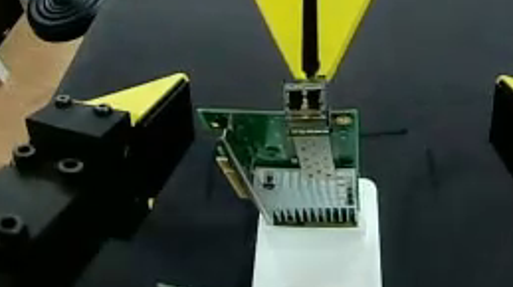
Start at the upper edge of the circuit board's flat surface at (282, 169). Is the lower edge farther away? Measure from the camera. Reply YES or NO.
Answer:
YES
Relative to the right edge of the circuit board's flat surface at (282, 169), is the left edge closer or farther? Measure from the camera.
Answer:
Farther.
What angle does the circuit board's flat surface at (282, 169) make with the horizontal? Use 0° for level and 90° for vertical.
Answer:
87°.
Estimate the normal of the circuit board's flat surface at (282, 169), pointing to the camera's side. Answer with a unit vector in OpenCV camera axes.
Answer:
(-0.16, 0.84, -0.51)
